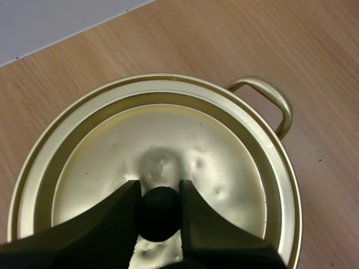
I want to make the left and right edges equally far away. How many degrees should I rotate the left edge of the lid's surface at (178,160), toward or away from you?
Turn it away from me by 1°
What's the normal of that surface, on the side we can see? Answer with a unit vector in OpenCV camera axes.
[0.02, -0.22, -0.97]
